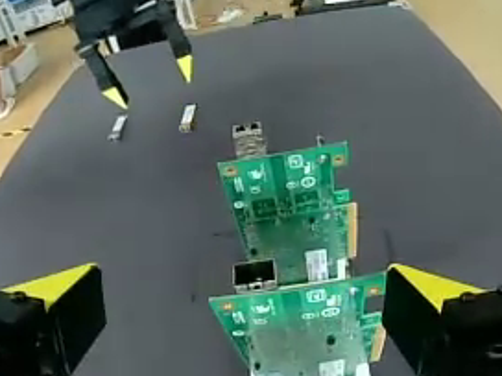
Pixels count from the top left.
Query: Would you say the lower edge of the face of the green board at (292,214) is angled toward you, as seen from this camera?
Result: Nope.
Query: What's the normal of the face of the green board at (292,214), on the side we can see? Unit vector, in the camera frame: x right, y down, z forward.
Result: x=0.03, y=0.69, z=-0.72
